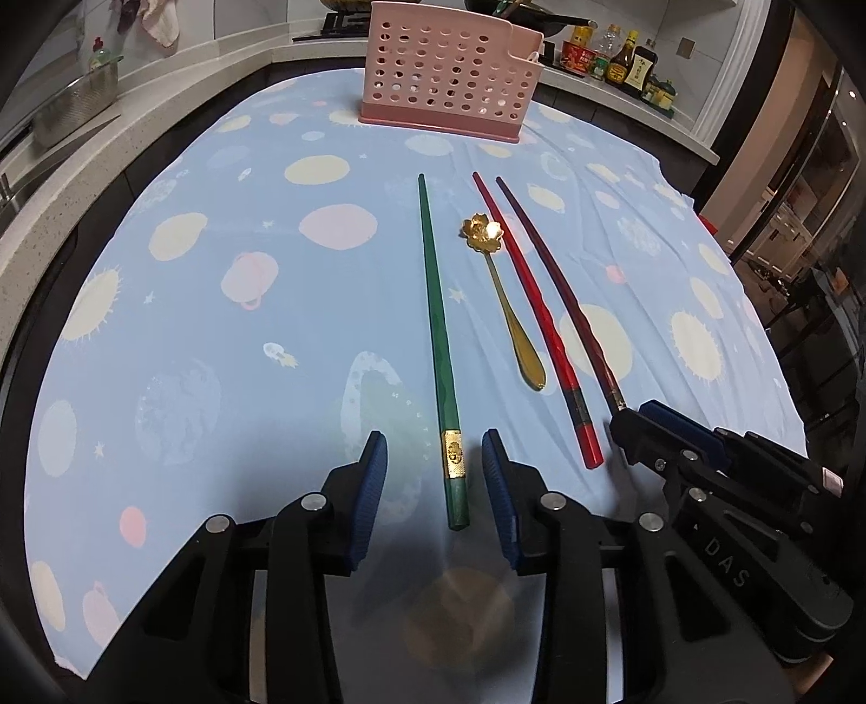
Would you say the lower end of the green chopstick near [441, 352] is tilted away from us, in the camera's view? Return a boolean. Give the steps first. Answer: Ends: lower [460, 530]; upper [420, 174]
Axis, upper to lower (right, down, forward): x=0.08, y=0.85, z=-0.51
Result: false
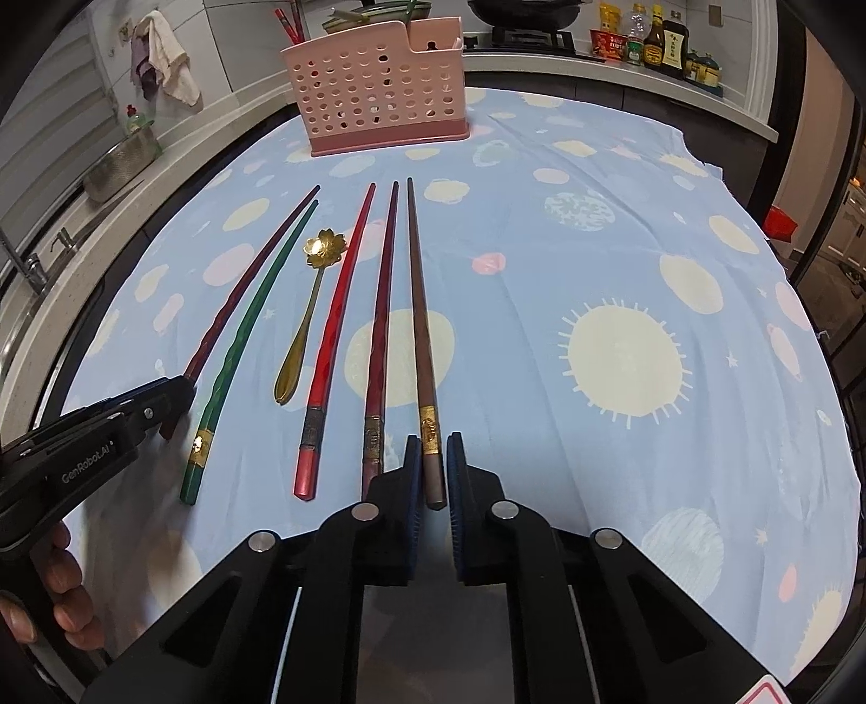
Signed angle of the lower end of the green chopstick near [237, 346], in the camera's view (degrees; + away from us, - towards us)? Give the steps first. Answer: Ends: lower [187, 504]; upper [316, 200]
Axis, upper to lower (right, down, forward): x=-0.09, y=0.83, z=-0.56
Result: -33
